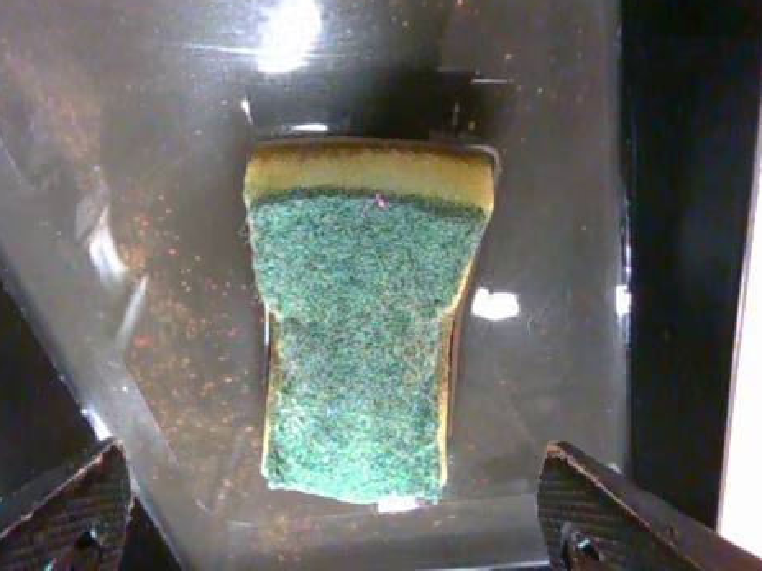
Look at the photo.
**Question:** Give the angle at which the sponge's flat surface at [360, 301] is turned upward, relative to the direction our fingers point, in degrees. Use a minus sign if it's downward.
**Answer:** -5

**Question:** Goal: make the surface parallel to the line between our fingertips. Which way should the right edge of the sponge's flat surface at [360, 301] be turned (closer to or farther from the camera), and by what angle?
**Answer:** Turn it farther from the camera by 4 degrees

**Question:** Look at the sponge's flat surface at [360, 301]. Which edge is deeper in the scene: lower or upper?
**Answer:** The lower edge

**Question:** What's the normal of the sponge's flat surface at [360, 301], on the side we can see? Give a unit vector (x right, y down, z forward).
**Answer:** (0.01, 0.51, -0.86)

